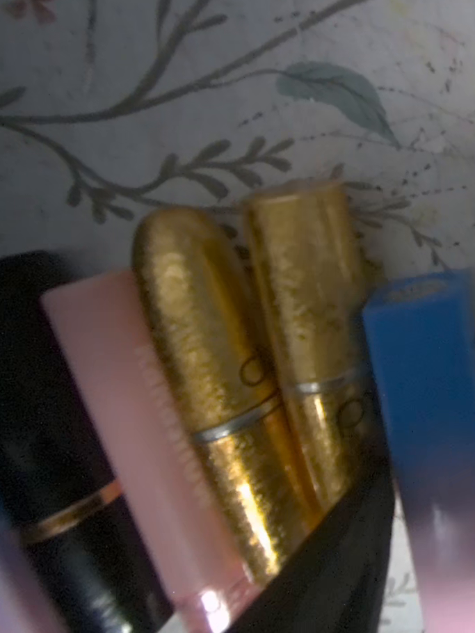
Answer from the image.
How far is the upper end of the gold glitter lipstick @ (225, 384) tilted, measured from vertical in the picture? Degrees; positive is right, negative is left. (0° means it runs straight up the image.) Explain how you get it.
Ends: upper (164, 209); lower (289, 566)
Result: -19

